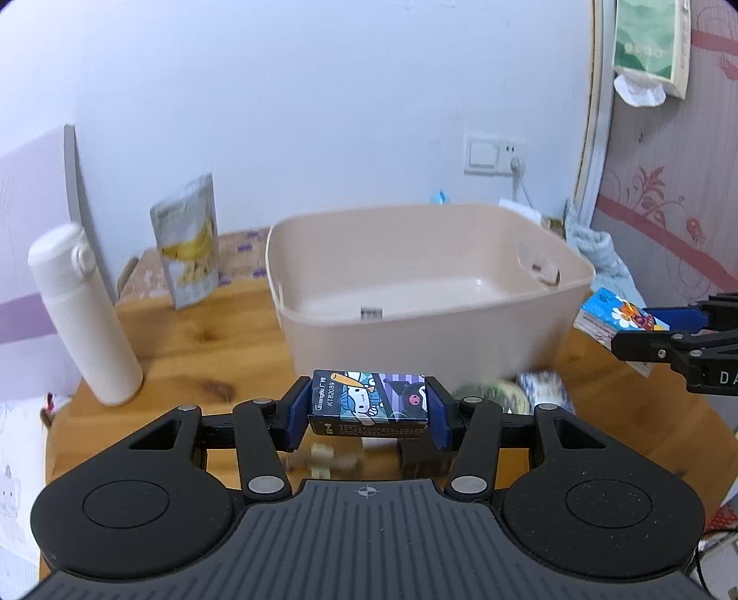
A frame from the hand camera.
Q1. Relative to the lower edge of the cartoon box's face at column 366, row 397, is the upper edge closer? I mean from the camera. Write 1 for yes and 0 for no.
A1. 0

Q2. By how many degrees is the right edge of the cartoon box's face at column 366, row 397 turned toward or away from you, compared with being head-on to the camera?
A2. away from me by 4°

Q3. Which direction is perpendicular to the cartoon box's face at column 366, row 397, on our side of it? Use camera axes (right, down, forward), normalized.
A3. (0.06, -0.69, -0.73)

